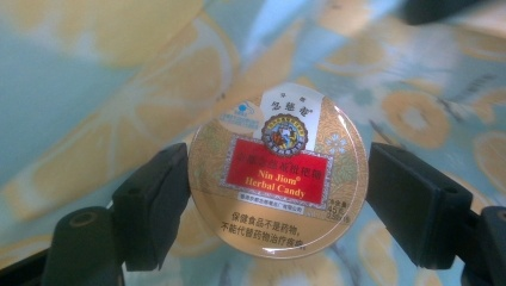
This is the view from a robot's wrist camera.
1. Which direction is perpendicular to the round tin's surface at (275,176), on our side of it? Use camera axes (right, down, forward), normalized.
(-0.01, -0.24, -0.97)
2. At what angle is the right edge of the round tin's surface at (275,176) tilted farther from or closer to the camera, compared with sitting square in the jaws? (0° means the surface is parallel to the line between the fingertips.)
1° closer
